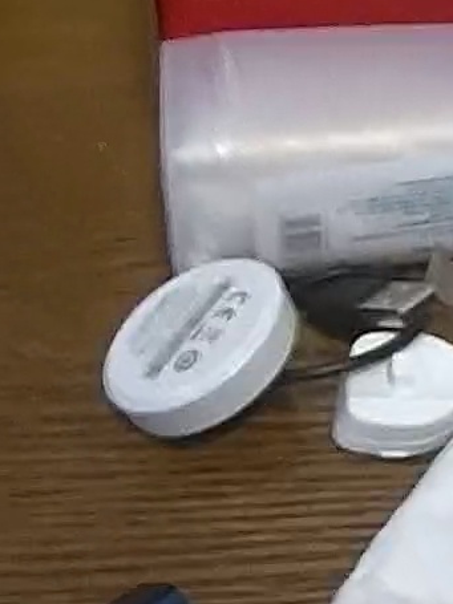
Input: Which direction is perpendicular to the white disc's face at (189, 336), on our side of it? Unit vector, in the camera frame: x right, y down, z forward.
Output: (-0.46, -0.69, -0.56)
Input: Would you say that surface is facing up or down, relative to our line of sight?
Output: up
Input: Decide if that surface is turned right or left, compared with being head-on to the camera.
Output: left
